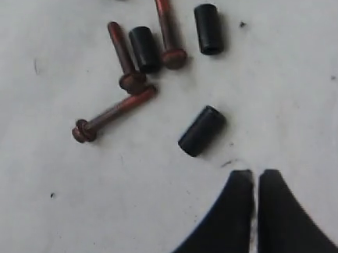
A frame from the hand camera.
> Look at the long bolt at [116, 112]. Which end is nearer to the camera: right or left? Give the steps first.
Ends: left [74, 137]; right [156, 88]
Axis, right to left (right, down, forward): [-0.81, 0.48, 0.34]
Result: right
